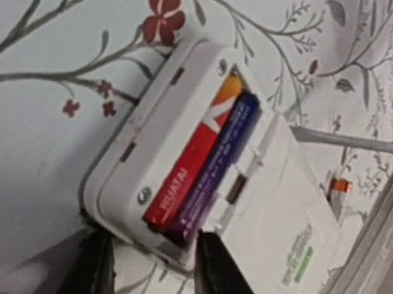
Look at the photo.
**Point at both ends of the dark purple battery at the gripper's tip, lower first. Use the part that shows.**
x=173, y=242 and x=255, y=95

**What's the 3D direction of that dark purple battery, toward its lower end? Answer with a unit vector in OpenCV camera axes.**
(-0.47, 0.81, -0.36)

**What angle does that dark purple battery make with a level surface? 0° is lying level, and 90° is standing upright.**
1 degree

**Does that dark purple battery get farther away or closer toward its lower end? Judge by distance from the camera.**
Closer

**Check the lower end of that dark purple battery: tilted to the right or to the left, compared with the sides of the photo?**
Left

